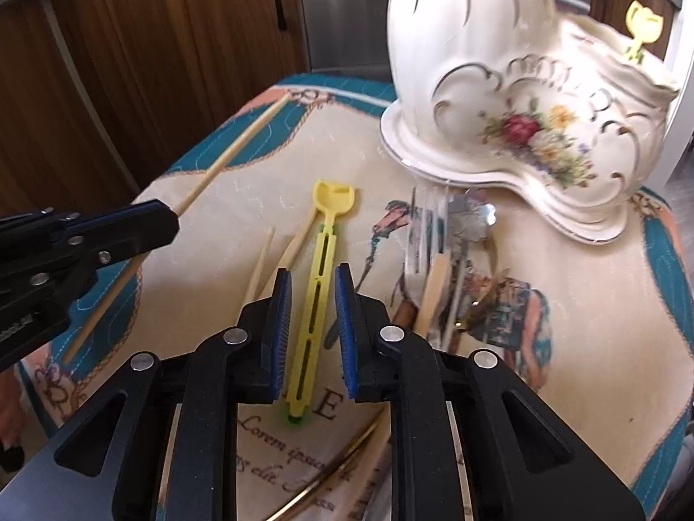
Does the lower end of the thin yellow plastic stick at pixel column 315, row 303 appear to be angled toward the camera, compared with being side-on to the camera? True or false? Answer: True
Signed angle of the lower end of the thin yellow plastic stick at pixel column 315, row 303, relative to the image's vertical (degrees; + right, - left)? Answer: -9
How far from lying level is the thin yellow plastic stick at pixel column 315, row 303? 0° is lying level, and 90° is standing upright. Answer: 0 deg
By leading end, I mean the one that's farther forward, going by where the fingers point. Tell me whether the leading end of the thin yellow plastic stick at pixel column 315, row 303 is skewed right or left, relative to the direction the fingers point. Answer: Right
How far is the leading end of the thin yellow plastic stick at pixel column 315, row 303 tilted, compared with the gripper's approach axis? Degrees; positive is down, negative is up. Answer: -35
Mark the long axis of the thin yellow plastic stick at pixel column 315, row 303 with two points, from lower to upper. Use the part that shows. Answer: column 294, row 423 and column 335, row 181
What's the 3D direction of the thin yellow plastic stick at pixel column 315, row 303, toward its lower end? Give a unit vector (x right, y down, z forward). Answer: (-0.09, 0.87, -0.49)
